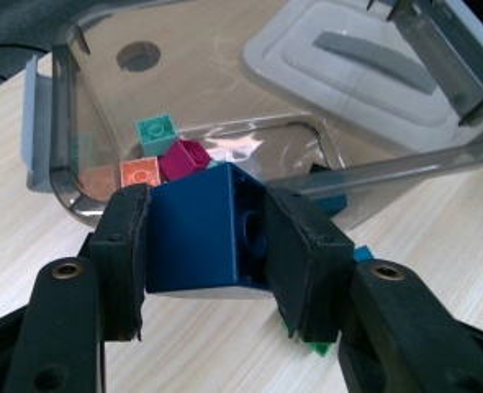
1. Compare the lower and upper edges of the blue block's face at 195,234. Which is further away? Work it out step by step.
Normal (right, down, forward): (-0.40, -0.27, -0.87)
Result: the upper edge
